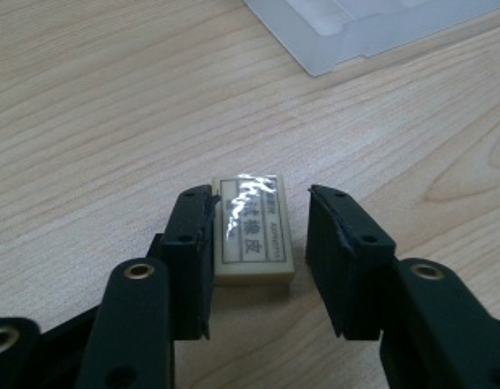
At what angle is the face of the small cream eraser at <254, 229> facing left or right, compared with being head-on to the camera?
0 deg

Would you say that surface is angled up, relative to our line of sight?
yep

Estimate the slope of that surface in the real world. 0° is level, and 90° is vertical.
4 deg

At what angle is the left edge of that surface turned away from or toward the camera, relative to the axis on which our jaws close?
4 deg away

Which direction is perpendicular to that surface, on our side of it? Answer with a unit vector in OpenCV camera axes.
(-0.01, -0.52, -0.85)

